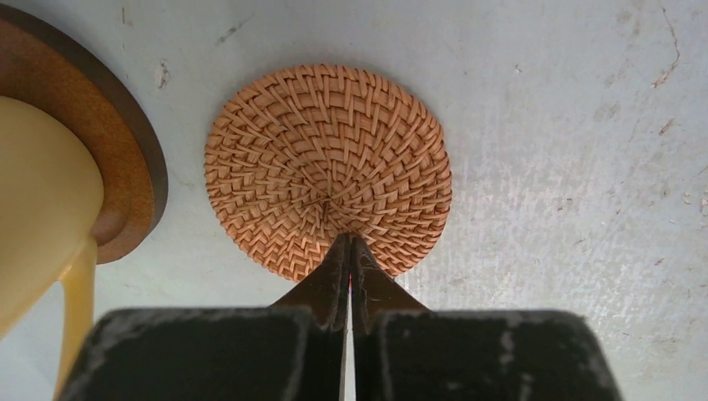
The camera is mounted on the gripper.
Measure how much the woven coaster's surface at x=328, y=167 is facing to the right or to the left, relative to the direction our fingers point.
left by 5 degrees
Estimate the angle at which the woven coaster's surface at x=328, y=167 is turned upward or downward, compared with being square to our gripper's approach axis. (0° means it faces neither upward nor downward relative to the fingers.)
up by 23 degrees
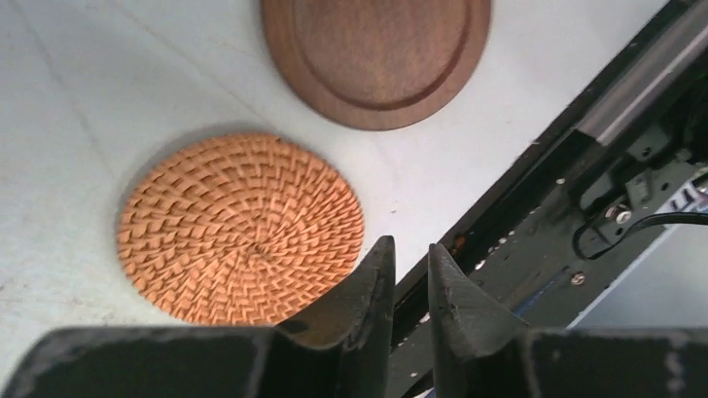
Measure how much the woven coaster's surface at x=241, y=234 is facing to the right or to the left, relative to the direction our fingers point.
right by 23 degrees
